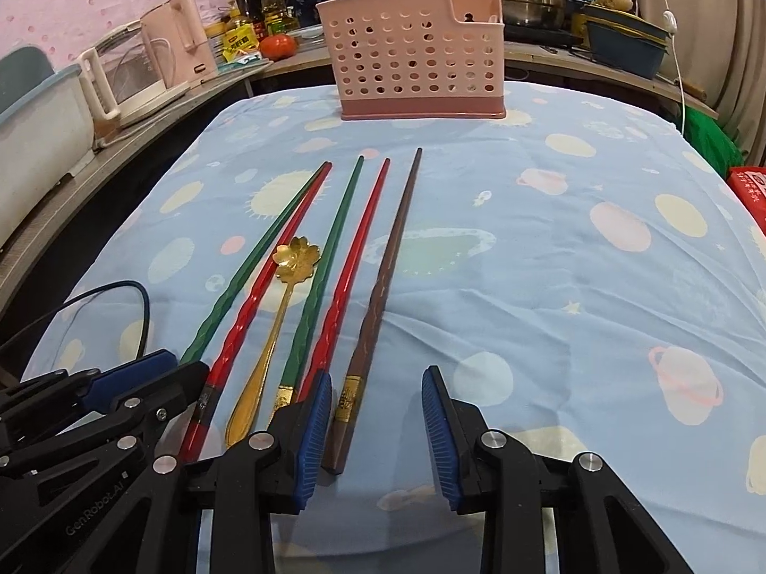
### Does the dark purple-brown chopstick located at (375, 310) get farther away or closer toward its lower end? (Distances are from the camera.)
Closer.

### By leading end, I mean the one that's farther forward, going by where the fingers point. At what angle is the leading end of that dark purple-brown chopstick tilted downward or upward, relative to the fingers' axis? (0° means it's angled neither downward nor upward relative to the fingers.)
37° up.

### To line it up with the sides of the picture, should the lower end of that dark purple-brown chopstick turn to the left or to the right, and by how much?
Turn it 15° right.

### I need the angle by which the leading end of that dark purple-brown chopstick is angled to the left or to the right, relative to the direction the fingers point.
15° right.

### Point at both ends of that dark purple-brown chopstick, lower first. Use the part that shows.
(330, 473) and (419, 148)

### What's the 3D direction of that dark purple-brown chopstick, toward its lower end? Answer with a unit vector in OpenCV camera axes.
(-0.20, 0.75, -0.63)

